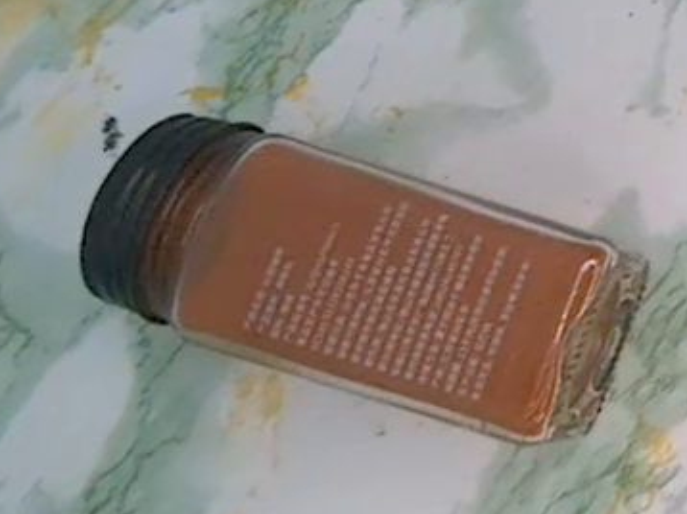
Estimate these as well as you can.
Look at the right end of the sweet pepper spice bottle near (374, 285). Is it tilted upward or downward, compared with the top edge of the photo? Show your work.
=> Ends: right (611, 373); left (101, 185)
Result: Downward
